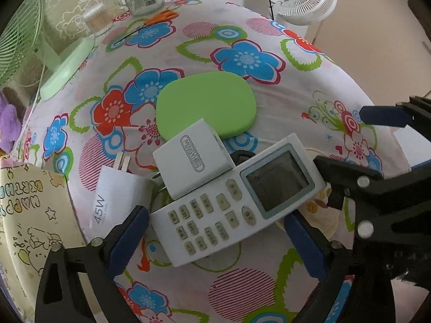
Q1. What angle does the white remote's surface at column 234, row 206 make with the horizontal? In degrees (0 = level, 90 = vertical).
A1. 7 degrees.

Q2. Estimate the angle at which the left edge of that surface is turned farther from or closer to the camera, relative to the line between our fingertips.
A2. Farther from the camera by 10 degrees.

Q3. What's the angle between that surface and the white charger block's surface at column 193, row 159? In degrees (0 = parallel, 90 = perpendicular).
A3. 1 degree.

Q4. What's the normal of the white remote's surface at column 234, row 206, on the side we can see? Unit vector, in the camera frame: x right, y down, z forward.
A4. [-0.16, -0.18, -0.97]

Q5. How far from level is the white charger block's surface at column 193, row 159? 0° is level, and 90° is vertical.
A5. 8 degrees.

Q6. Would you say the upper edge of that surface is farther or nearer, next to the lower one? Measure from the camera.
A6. Farther.

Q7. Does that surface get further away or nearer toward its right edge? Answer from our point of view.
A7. Nearer.

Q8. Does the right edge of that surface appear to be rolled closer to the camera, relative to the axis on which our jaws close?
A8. Yes.

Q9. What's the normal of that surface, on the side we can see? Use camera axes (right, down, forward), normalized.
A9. [-0.17, -0.19, -0.97]

